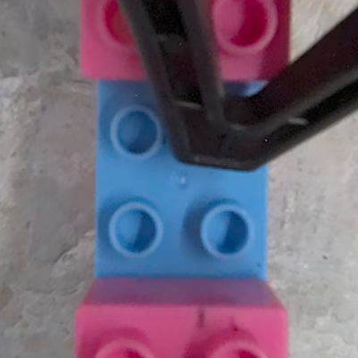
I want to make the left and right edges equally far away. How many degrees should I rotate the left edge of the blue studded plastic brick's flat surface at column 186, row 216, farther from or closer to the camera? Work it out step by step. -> Normal (right, down, forward): (-0.03, 0.03, -1.00)
Result: Turn it closer to the camera by 1°.
